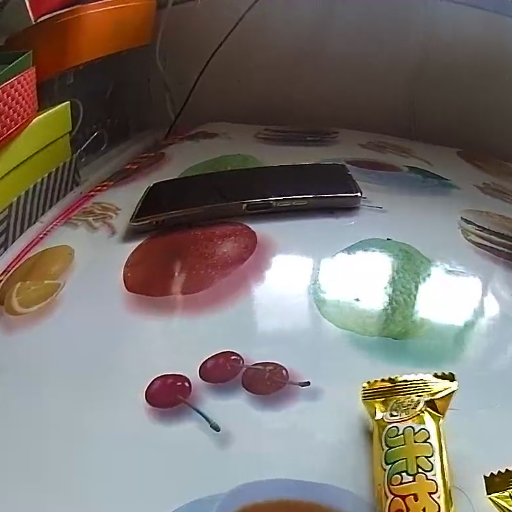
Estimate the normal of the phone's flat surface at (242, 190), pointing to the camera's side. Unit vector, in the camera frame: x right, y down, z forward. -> (-0.07, -0.83, -0.55)
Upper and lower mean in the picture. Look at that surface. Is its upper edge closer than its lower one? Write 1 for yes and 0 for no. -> 0
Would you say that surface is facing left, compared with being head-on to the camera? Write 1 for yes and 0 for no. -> 1
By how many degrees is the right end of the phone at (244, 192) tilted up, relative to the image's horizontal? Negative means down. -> 7
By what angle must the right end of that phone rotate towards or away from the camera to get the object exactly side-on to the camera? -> turn it away from the camera by 2°
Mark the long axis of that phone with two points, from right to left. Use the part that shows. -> (364, 186) and (126, 214)
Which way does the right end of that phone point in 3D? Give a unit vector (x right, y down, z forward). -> (1.00, -0.08, 0.00)
